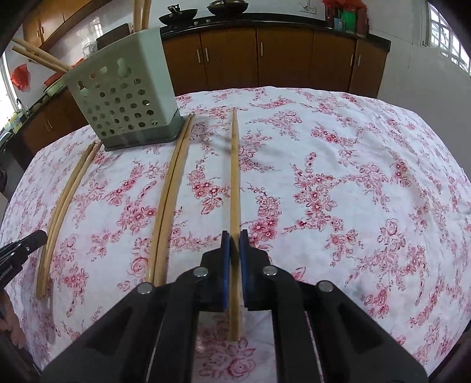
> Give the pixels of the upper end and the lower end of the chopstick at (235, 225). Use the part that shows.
(234, 107) and (235, 340)
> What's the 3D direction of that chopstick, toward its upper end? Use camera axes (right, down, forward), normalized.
[0.00, -0.80, 0.61]
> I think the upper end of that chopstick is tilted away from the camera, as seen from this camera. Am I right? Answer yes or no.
Yes.
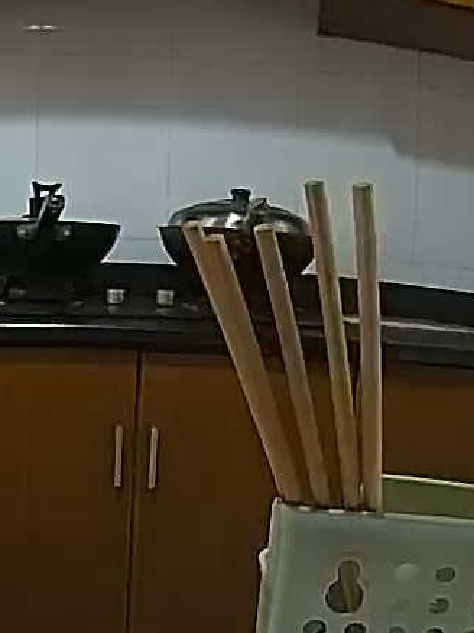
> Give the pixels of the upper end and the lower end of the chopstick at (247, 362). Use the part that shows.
(197, 222) and (293, 505)
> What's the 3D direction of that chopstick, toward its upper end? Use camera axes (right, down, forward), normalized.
[-0.28, -0.85, -0.44]
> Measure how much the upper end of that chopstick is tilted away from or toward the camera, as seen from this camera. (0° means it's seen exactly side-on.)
Toward by 30°.
